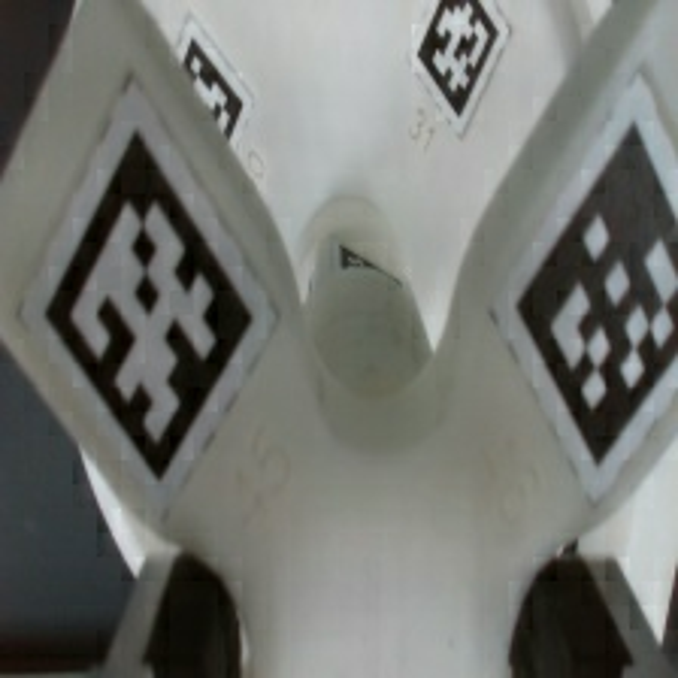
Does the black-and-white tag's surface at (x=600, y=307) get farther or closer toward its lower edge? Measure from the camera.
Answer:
Farther.
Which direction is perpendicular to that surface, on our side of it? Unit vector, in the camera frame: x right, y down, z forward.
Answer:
x=0.00, y=0.37, z=-0.93
